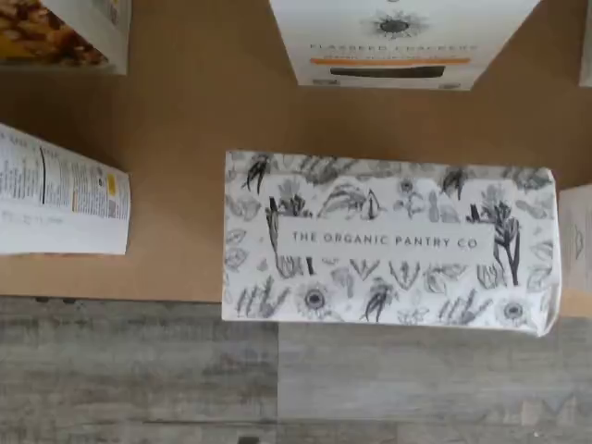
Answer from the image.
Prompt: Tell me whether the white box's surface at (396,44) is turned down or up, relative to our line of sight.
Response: down

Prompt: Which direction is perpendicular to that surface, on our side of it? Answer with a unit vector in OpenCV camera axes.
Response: [-0.03, 1.00, -0.04]

